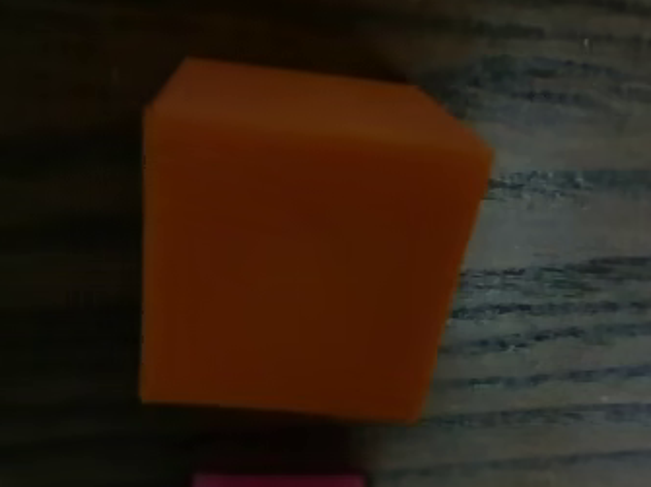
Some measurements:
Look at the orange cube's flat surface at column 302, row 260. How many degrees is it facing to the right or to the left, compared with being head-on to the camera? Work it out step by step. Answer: Normal (right, down, forward): [0.11, 0.42, -0.90]
Result: Right by 5°
